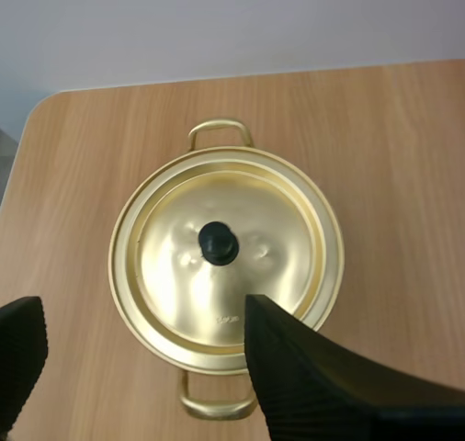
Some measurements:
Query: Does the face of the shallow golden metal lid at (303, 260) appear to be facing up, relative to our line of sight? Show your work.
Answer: Normal (right, down, forward): x=-0.13, y=-0.35, z=-0.93
Result: yes
